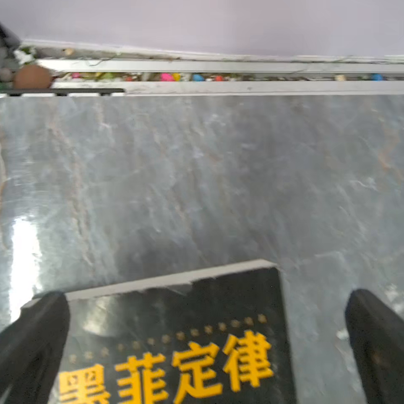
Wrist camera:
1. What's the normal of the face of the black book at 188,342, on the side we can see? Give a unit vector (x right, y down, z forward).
x=0.18, y=0.03, z=-0.98
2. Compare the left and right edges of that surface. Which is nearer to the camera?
The left edge.
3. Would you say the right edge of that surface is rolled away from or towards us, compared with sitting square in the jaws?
Away from us.
